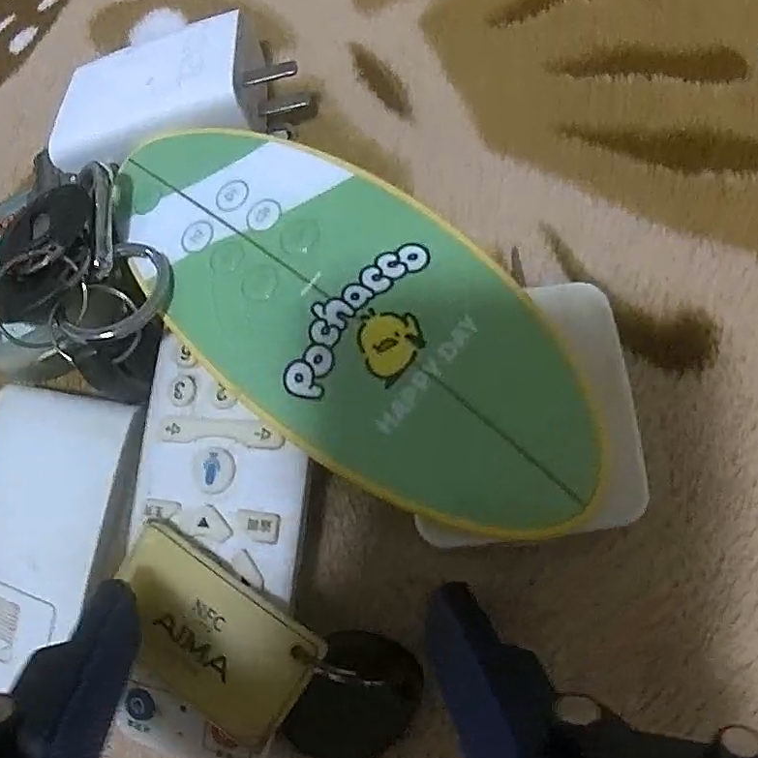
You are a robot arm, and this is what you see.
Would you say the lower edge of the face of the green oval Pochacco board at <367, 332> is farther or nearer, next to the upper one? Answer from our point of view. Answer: Nearer
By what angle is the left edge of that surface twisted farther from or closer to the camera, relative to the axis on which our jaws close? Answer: 24 degrees farther
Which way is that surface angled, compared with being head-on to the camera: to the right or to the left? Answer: Left
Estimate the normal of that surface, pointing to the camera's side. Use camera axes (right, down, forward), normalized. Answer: x=-0.26, y=-0.28, z=-0.92
